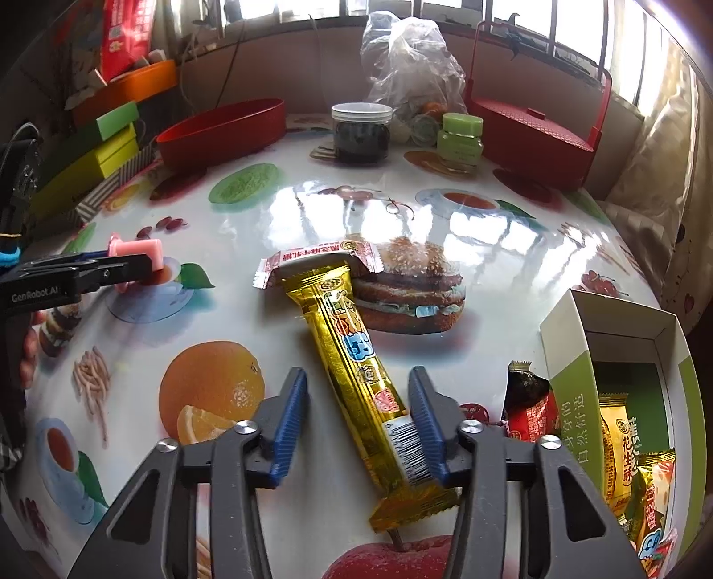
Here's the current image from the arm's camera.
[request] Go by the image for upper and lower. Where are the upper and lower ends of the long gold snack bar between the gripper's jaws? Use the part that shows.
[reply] x=311, y=269 and x=424, y=520
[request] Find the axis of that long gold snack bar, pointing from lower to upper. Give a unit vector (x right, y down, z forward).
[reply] x=-0.38, y=-0.72, z=0.58
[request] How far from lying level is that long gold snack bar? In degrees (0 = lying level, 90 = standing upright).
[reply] 1°
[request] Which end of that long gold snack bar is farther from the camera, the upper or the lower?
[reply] Upper
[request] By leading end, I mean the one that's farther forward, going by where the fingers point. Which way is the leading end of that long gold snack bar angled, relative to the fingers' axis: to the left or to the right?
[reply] Left
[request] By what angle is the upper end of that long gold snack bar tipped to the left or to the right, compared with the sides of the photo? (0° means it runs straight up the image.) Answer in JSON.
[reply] {"direction": "left", "degrees": 24}
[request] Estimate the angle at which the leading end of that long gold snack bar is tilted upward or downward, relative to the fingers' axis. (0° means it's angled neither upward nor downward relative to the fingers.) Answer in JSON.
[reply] {"direction": "up", "degrees": 39}
